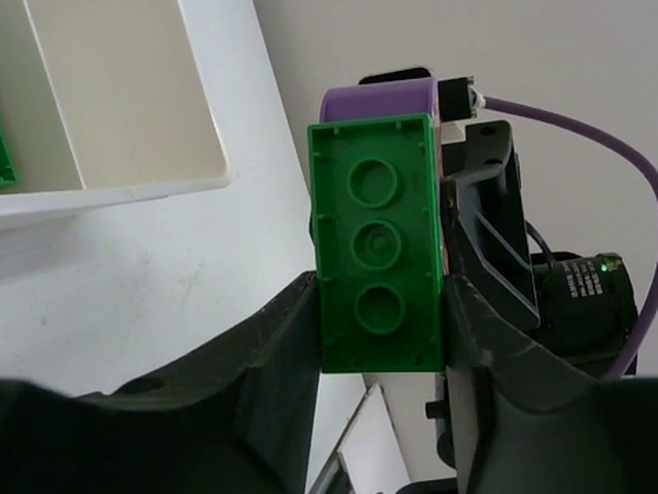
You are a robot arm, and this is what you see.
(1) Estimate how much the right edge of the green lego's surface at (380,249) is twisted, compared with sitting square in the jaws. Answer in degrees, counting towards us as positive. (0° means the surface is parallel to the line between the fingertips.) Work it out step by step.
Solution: Normal (right, down, forward): (-0.29, -0.02, -0.96)
Line between the fingertips: (0.99, 0.00, -0.16)
Result: 8
